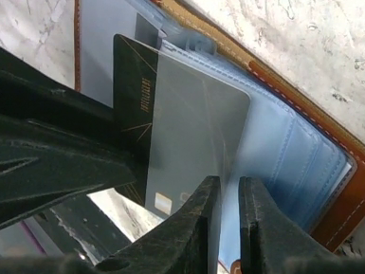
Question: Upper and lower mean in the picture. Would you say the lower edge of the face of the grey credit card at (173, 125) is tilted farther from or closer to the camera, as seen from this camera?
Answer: Farther

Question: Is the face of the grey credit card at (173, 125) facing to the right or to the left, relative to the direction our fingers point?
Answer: Left

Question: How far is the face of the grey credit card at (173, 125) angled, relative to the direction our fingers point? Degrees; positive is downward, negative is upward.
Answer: -21

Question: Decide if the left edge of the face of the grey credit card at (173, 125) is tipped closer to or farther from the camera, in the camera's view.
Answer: Farther

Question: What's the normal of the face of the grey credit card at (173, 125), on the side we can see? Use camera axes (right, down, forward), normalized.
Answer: x=-0.61, y=0.44, z=-0.66

